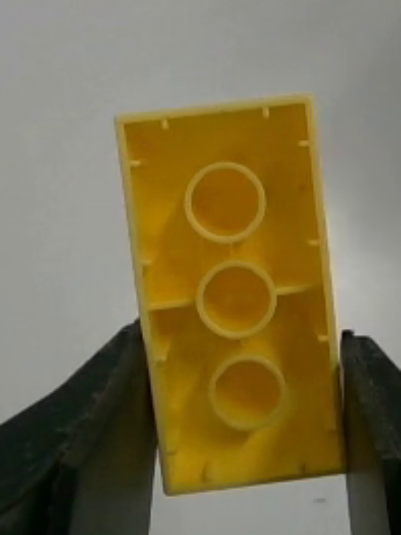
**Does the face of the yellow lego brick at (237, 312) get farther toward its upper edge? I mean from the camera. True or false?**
False.

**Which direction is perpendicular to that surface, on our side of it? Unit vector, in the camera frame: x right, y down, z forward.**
[-0.02, 0.09, -1.00]

